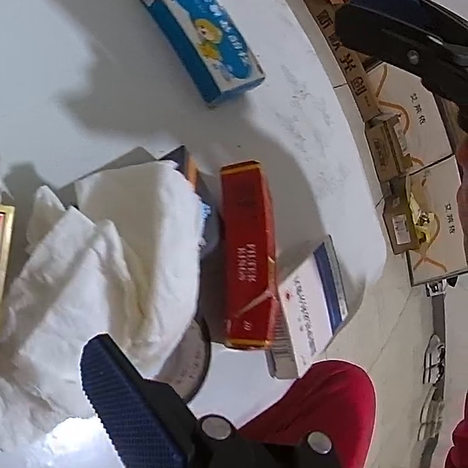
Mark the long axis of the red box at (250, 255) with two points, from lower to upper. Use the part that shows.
(248, 349) and (241, 162)

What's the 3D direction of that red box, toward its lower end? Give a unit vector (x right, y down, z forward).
x=0.07, y=0.97, z=-0.24

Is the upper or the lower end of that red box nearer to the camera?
Lower

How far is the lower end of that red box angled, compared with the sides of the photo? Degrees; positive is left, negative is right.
-2

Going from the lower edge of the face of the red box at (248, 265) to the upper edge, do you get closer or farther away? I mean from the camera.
Farther away

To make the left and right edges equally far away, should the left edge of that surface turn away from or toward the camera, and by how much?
Turn it 5° toward the camera

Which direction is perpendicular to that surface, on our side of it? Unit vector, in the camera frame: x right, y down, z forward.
x=-0.13, y=-0.22, z=-0.97

